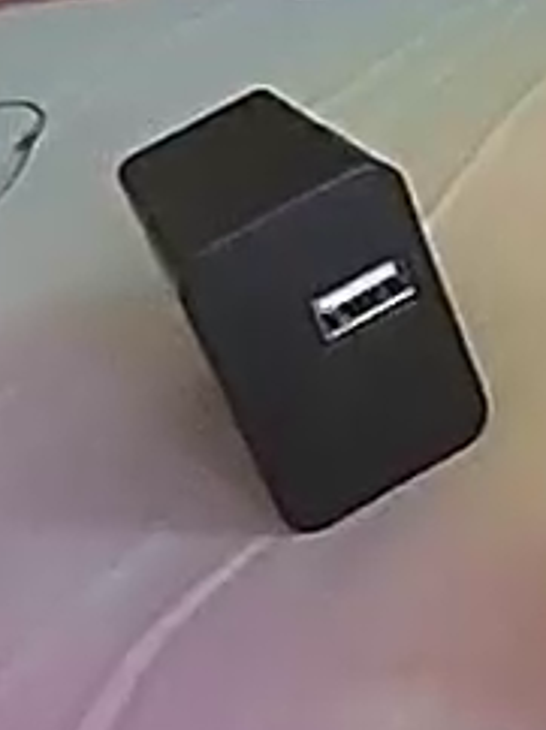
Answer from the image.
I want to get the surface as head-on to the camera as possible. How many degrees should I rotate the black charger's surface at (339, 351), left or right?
Turn it 16° left.
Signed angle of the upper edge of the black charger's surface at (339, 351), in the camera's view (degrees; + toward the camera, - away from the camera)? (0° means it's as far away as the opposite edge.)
18
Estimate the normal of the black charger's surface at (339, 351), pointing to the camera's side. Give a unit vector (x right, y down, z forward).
x=0.24, y=0.30, z=-0.92
